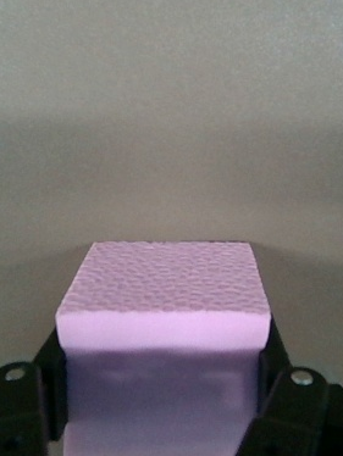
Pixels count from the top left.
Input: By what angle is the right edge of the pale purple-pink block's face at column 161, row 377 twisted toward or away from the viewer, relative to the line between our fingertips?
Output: 2° away
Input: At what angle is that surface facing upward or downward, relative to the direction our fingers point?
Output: 6° down
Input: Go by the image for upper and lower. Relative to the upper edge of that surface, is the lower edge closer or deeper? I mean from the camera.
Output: Deeper
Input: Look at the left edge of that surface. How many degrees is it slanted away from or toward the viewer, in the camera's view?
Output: 2° away
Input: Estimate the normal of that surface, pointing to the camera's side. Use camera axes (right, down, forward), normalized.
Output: (-0.02, 0.30, -0.95)
